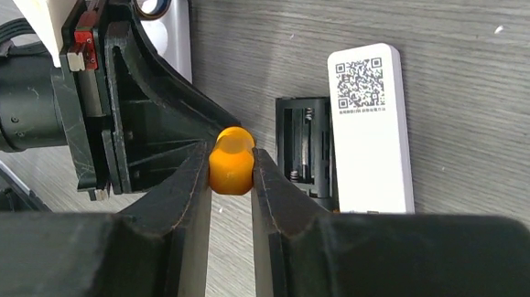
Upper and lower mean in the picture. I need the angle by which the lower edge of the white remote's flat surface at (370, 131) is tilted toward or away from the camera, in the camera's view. 4 degrees away from the camera
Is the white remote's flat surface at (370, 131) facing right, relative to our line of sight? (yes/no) no
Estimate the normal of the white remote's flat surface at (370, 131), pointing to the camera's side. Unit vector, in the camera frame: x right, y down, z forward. (-0.56, 0.10, -0.82)
